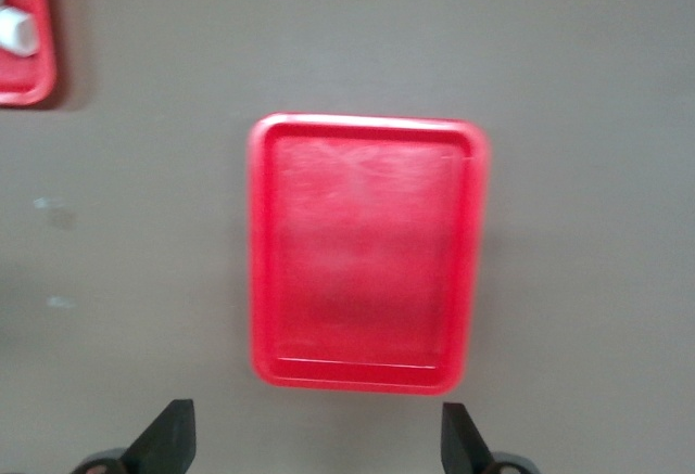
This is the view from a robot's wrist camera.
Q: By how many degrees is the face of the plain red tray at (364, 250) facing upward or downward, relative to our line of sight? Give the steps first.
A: Normal (right, down, forward): x=-0.05, y=0.18, z=-0.98
Result: Down by 12 deg
